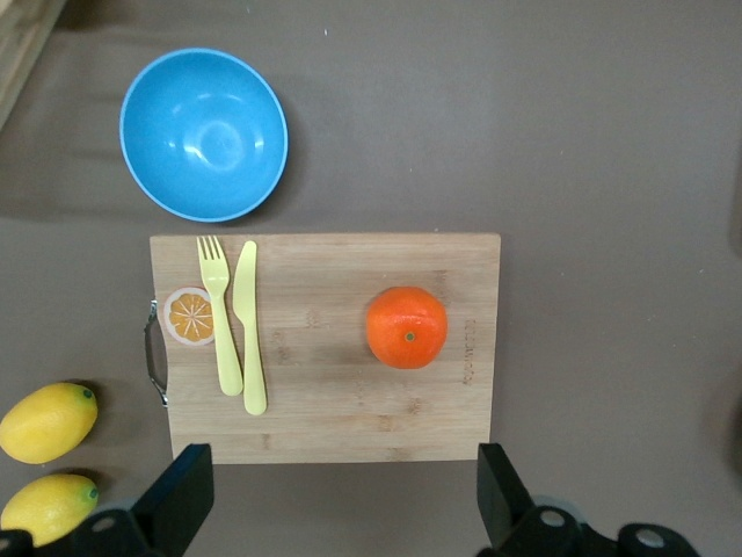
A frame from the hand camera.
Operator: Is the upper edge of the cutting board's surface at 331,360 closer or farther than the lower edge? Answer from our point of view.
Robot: closer
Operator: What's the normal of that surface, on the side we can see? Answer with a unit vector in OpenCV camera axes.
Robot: x=0.03, y=0.19, z=-0.98
